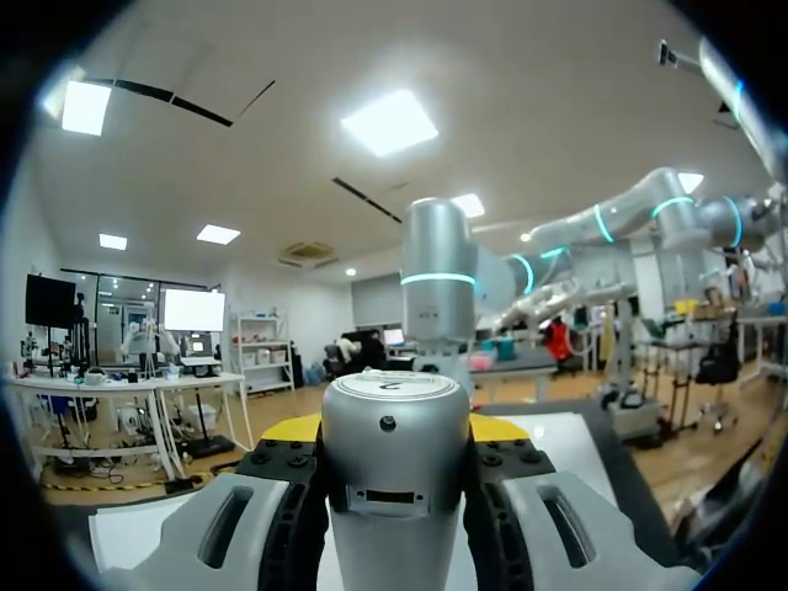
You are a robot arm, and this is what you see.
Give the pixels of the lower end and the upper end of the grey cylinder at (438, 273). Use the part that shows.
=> (439, 348) and (435, 198)
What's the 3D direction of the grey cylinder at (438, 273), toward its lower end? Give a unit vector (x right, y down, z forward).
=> (0.00, 0.99, -0.11)
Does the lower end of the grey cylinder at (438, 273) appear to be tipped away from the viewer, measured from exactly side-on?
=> nope
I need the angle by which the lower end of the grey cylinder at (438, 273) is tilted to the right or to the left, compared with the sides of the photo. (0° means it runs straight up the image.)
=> to the right by 2 degrees
